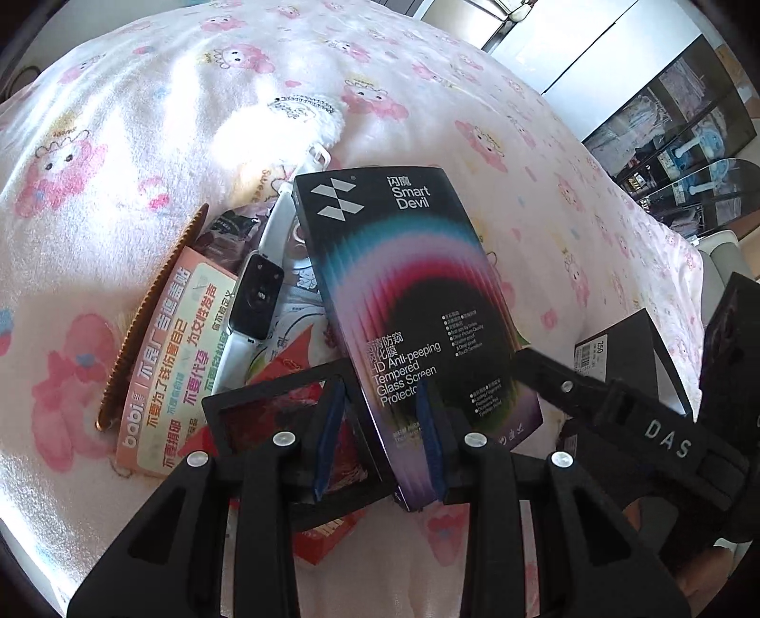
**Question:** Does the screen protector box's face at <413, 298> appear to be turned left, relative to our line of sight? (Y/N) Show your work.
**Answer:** Normal (right, down, forward): (0.32, -0.28, -0.90)
Result: N

